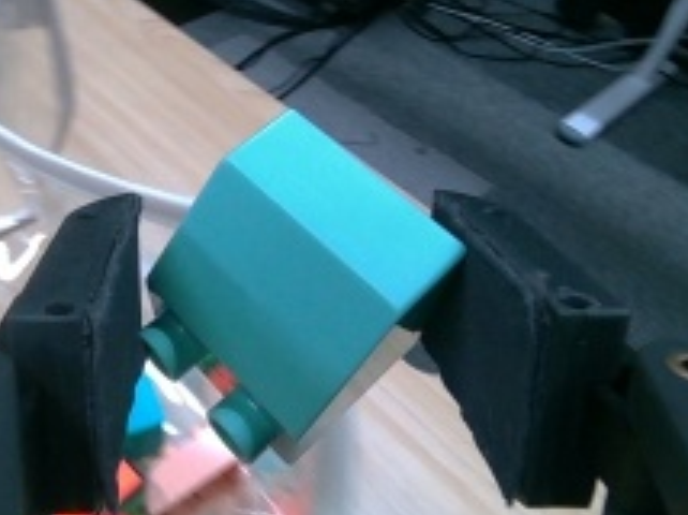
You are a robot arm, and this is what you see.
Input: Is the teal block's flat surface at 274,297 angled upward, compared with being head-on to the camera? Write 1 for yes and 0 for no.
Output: 0
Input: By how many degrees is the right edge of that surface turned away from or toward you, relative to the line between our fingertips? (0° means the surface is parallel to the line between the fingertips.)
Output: 30° toward
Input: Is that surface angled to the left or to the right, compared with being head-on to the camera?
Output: left
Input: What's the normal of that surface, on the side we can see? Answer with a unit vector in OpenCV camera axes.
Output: (-0.35, 0.13, -0.93)
